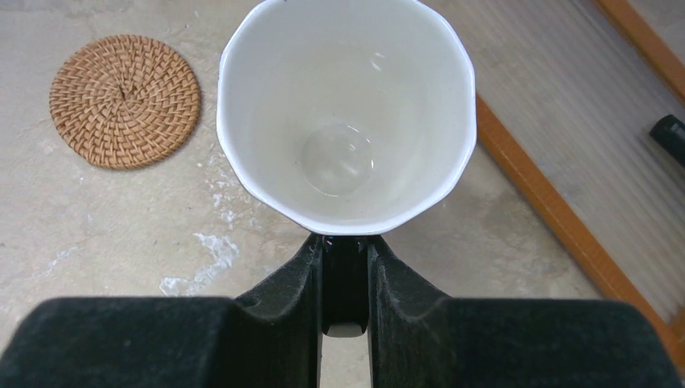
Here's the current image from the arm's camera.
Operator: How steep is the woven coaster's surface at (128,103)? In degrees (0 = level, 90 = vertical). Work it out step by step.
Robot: Normal (right, down, forward): (0.09, -0.20, -0.98)
Up: (0.10, -0.17, -0.98)
Result: 1 deg.
